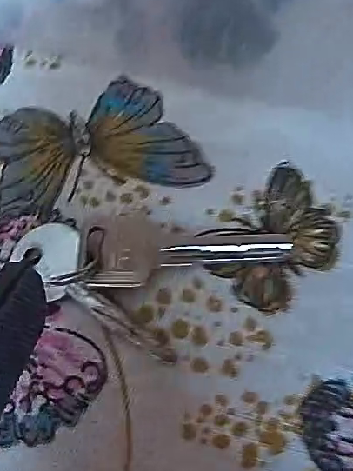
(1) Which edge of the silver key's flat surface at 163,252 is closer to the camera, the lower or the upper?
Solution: the lower edge
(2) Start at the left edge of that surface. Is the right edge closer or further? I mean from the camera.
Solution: closer
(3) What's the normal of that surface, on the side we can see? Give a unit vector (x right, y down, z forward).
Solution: x=-0.10, y=-0.48, z=-0.87
